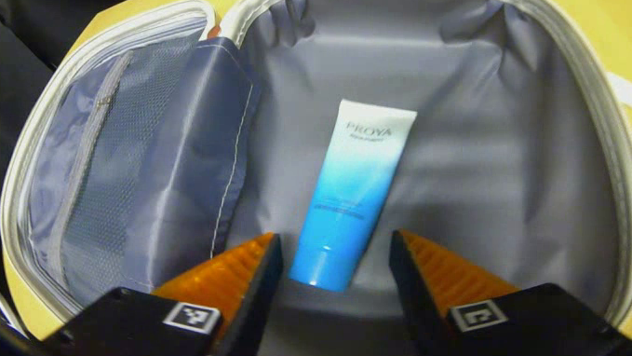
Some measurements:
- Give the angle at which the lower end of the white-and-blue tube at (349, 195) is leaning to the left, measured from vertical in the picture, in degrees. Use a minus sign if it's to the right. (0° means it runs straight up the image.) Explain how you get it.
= Ends: lower (317, 287); upper (377, 102)
Result: 18
